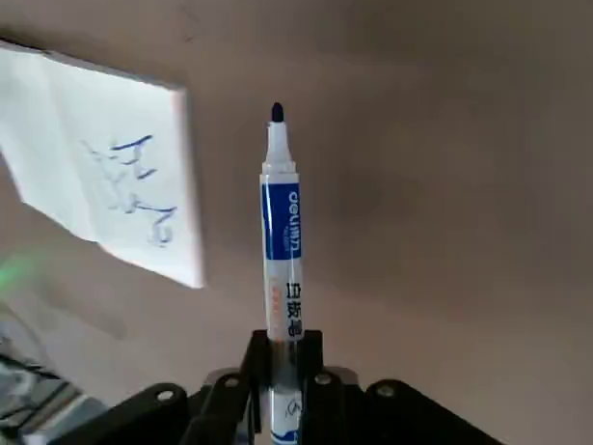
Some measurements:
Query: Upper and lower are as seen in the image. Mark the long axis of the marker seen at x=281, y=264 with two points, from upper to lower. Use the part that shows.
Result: x=277, y=102 and x=287, y=443
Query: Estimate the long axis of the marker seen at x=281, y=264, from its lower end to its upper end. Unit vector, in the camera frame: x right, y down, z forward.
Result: [-0.02, -1.00, -0.08]
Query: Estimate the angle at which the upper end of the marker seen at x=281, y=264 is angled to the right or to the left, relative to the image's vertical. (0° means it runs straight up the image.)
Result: 2° to the left
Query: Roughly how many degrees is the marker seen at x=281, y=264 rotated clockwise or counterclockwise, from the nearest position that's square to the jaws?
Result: 1° counterclockwise
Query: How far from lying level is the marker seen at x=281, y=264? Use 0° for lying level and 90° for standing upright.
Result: 26°
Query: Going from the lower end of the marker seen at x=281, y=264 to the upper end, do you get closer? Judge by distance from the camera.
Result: Yes
